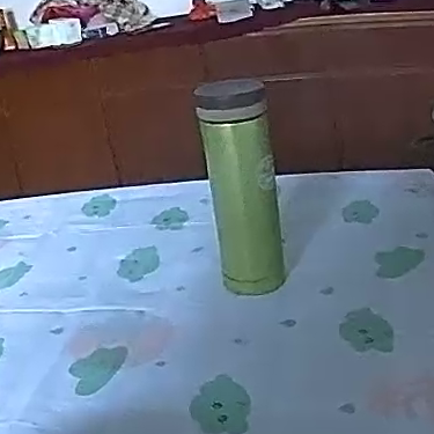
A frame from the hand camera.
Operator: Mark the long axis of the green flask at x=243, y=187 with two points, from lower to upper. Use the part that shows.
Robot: x=254, y=294 and x=228, y=80
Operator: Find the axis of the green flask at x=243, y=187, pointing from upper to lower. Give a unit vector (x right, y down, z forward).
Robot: x=0.11, y=0.91, z=0.40
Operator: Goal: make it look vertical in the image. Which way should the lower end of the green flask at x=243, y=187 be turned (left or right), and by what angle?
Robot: Turn it 7 deg left
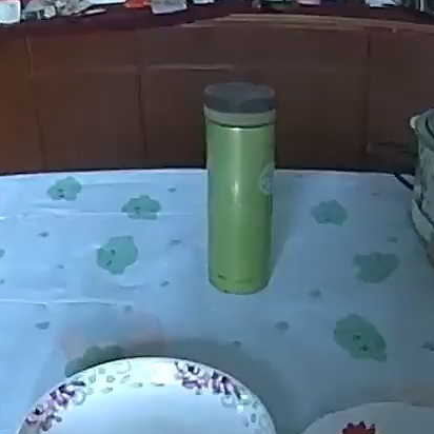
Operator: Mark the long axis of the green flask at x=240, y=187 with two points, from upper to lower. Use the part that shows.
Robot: x=236, y=80 and x=241, y=294
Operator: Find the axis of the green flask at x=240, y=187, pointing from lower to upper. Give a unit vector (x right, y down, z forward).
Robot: x=-0.02, y=-0.90, z=-0.44
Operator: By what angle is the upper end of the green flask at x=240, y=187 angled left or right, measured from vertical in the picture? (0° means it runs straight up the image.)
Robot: 1 deg left
